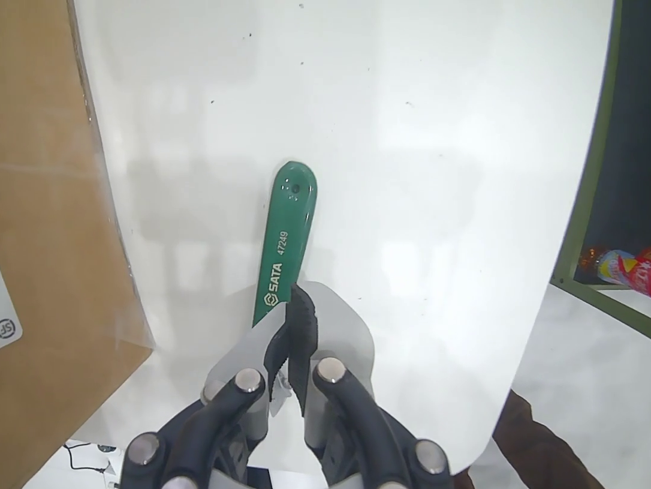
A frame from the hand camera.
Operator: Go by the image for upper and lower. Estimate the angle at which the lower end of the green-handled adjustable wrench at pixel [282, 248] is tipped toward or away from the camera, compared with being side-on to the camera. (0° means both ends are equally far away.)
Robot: 15 degrees away from the camera.
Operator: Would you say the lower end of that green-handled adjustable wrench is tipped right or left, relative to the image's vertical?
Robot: Left.
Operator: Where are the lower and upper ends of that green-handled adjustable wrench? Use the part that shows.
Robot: [264, 327] and [302, 163]
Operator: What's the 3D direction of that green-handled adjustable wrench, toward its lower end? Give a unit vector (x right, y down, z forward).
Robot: [-0.27, 0.94, 0.19]
